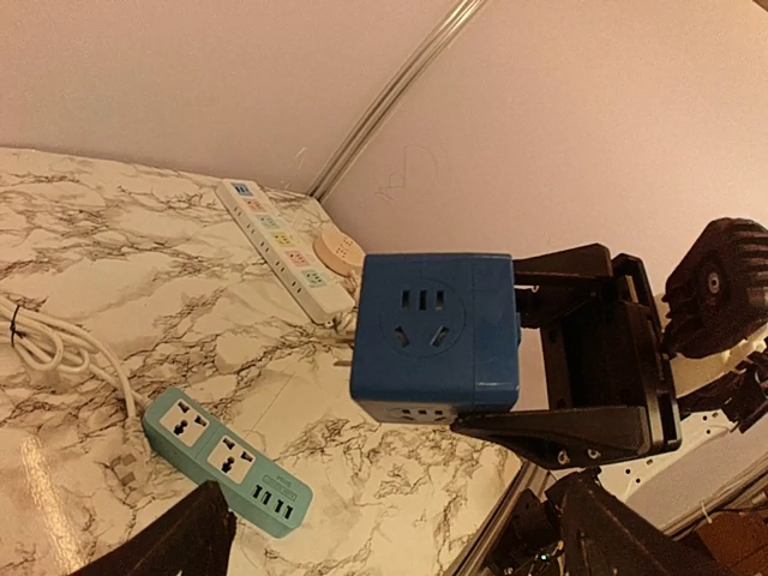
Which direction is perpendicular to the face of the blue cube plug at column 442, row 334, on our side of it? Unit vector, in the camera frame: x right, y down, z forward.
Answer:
x=-0.18, y=-0.45, z=-0.87
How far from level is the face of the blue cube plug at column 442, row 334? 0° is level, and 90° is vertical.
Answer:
56 deg
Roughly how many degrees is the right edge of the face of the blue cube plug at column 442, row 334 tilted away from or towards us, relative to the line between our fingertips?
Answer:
towards by 8 deg
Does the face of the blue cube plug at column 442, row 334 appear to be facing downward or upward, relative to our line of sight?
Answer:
up
